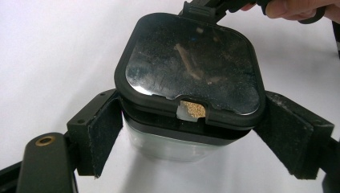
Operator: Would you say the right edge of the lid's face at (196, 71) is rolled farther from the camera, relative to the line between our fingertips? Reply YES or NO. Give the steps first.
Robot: Normal (right, down, forward): x=0.16, y=-0.48, z=-0.86
Line between the fingertips: x=1.00, y=0.00, z=0.00
Result: YES
